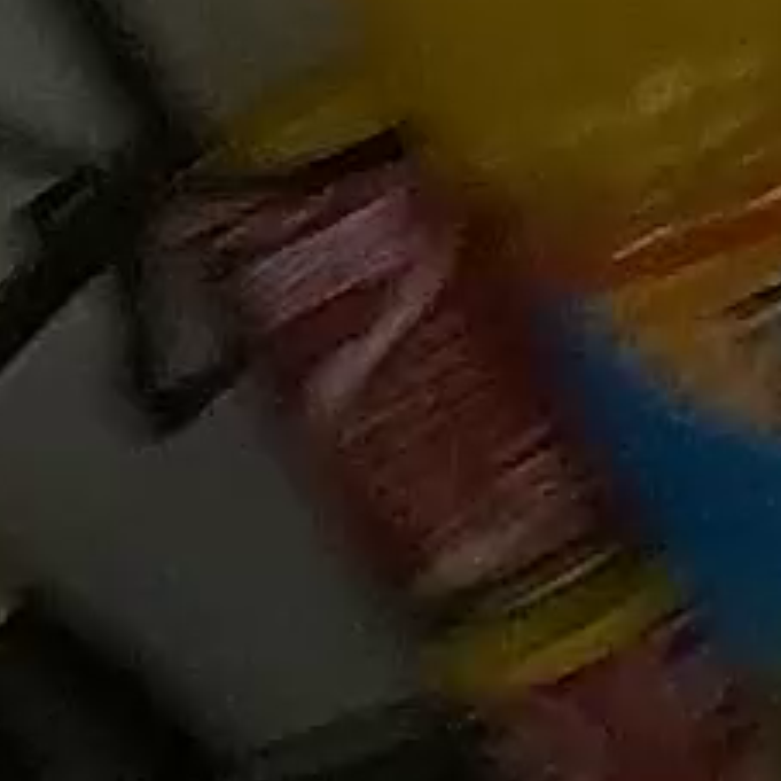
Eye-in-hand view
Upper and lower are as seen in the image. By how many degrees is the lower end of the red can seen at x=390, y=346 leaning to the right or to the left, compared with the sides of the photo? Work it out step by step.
Ends: lower x=507, y=597; upper x=275, y=97
Result: To the right by 25°
